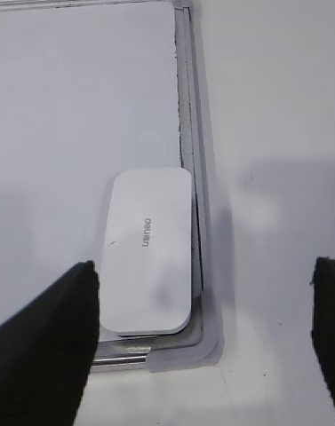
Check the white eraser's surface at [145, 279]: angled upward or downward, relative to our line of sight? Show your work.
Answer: Normal (right, down, forward): (-0.11, -0.46, -0.88)
Result: Up.
